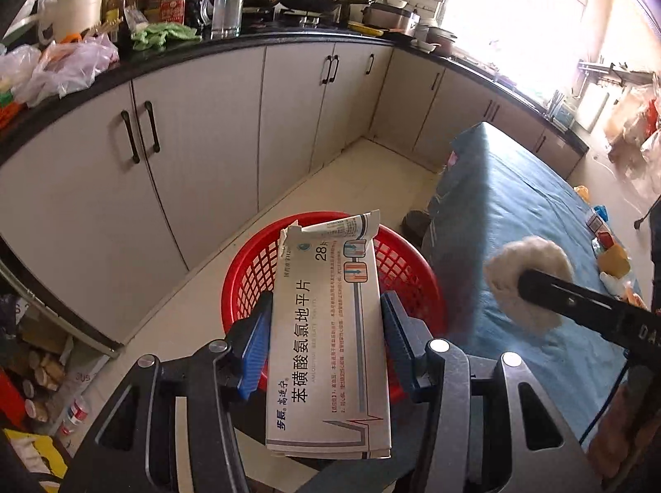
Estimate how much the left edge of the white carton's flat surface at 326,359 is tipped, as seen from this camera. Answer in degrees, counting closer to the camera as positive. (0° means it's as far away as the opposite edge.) 1
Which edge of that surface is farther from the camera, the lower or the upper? upper
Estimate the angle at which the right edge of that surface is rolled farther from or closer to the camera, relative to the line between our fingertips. farther by 1°
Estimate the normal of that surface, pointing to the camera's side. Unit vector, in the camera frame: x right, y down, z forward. [0.03, -0.62, -0.78]
